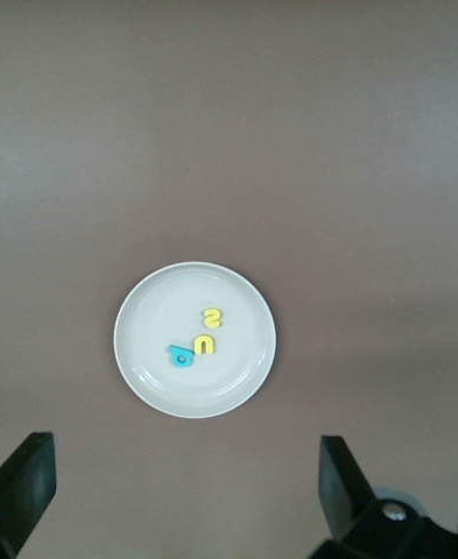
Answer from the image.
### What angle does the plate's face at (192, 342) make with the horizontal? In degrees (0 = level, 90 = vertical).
1°

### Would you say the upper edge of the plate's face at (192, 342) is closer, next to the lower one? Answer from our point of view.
yes

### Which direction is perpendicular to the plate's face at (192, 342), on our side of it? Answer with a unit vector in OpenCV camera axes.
(0.02, 0.15, -0.99)

